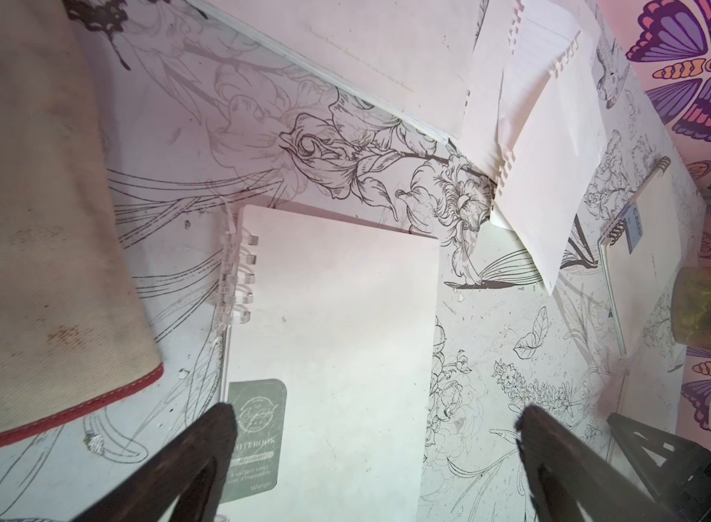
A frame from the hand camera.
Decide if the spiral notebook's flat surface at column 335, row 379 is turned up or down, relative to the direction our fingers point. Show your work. Normal (right, down, forward): (0.46, 0.04, -0.89)
Fingers: (0.07, -0.47, 0.88)
Result: Up
